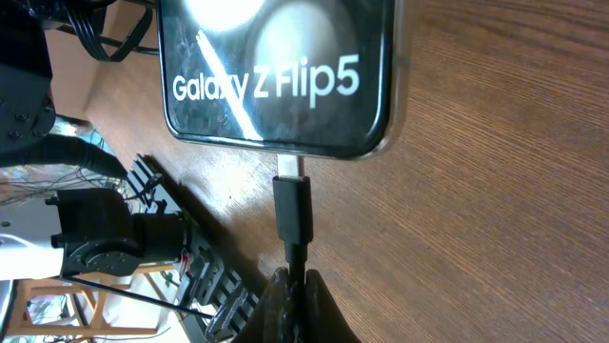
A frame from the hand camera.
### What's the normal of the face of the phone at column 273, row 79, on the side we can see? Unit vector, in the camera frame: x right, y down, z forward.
[-0.51, 0.16, -0.84]

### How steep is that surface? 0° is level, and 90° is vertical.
17 deg

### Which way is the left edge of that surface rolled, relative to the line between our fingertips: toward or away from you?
away

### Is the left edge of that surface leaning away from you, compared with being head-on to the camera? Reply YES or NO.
YES

